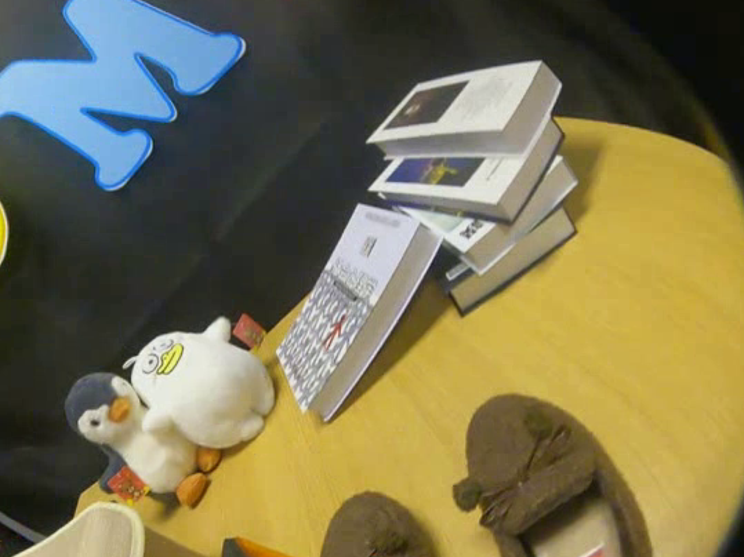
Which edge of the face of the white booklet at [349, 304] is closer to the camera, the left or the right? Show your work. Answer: Normal (right, down, forward): (-0.78, -0.43, -0.45)
Result: Right
